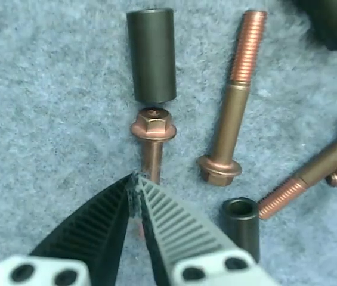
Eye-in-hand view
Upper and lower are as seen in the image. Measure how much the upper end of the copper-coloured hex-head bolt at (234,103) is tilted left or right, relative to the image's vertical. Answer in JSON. {"direction": "right", "degrees": 14}
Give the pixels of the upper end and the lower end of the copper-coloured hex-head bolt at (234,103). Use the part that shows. (257,10) and (214,184)
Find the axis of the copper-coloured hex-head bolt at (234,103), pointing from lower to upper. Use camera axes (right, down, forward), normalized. x=0.17, y=-0.94, z=-0.29
